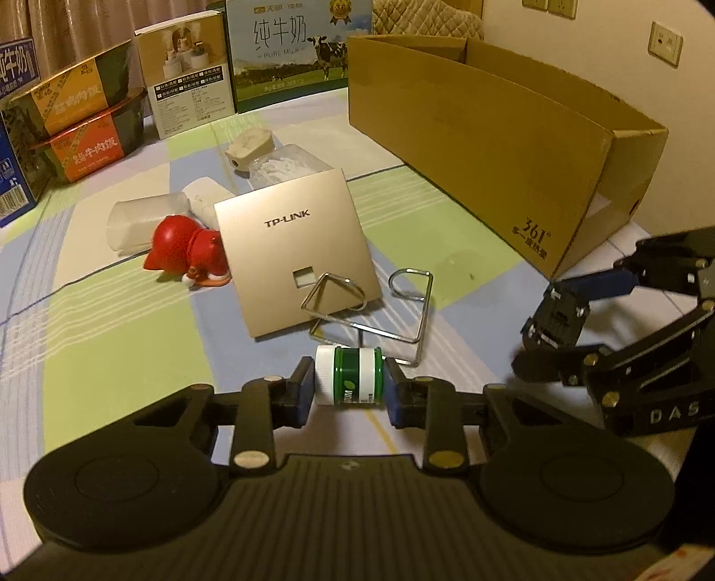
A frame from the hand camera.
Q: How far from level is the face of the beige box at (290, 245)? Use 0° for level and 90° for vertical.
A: 39°
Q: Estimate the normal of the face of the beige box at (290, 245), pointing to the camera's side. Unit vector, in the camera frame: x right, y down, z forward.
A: x=0.16, y=-0.03, z=-0.99
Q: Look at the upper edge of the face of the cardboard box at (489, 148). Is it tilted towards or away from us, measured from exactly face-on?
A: Towards
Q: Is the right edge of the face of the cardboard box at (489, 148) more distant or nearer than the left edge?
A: Nearer
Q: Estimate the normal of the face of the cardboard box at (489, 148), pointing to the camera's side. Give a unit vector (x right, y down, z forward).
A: x=-0.87, y=0.40, z=-0.29
